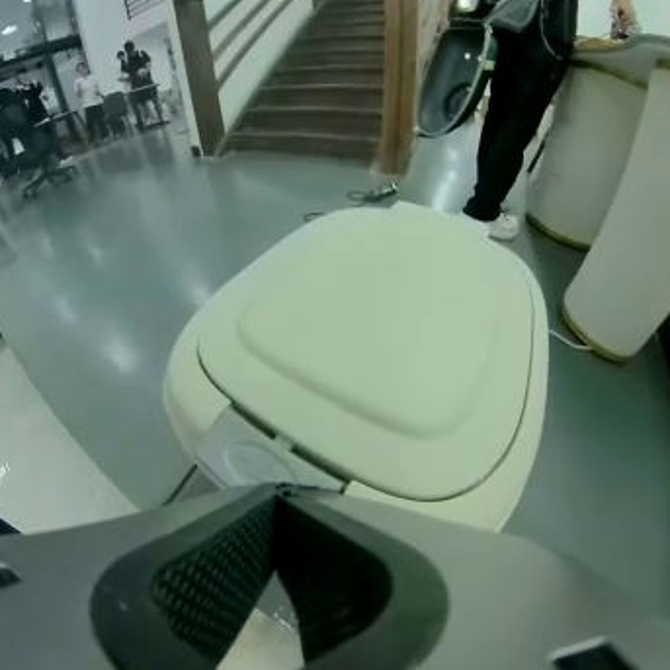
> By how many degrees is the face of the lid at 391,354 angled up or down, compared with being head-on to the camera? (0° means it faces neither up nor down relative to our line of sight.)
Up by 42 degrees.
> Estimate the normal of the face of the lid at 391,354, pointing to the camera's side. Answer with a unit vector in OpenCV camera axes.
x=0.04, y=-0.70, z=-0.71
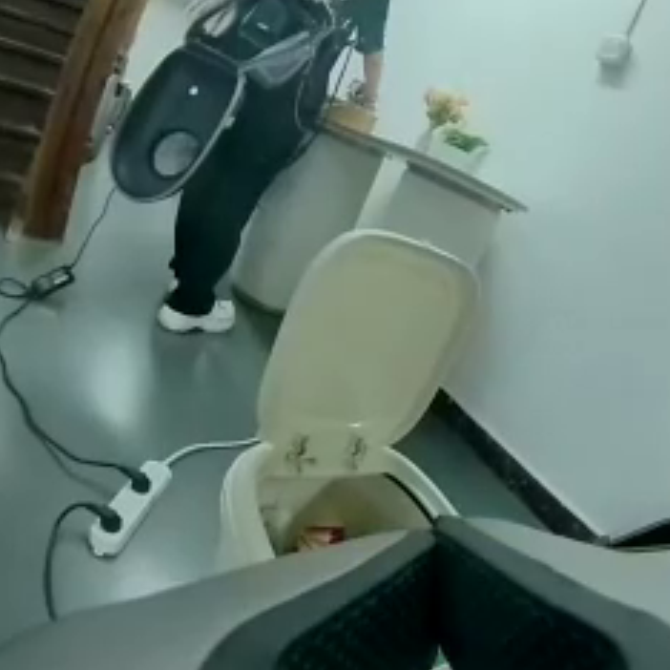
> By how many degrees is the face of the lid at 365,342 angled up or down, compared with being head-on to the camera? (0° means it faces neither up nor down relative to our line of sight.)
Down by 32 degrees.
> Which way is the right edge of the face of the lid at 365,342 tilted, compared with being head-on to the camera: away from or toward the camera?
Away from the camera.
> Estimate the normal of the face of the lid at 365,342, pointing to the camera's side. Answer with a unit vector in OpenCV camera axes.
x=0.28, y=0.49, z=-0.83
